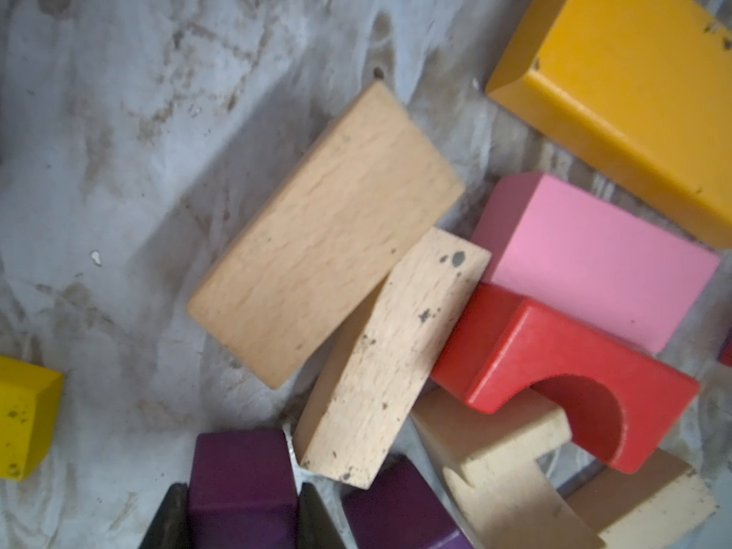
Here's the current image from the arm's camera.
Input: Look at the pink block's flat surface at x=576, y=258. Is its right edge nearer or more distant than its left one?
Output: More distant
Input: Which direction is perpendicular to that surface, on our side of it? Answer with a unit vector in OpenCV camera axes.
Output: x=0.36, y=0.17, z=-0.92
